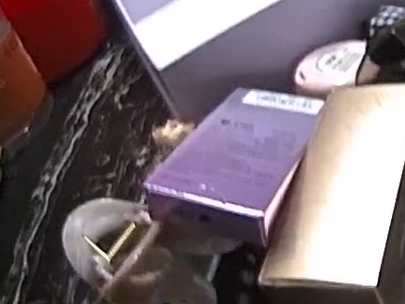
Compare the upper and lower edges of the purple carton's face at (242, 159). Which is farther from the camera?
The upper edge.
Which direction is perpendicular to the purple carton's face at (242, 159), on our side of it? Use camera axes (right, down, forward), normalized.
[-0.08, -0.85, -0.52]
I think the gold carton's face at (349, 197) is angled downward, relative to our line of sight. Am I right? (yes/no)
No.
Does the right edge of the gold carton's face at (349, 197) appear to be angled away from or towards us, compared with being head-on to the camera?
Towards us.
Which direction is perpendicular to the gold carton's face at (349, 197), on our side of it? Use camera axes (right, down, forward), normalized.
[-0.44, -0.69, -0.58]
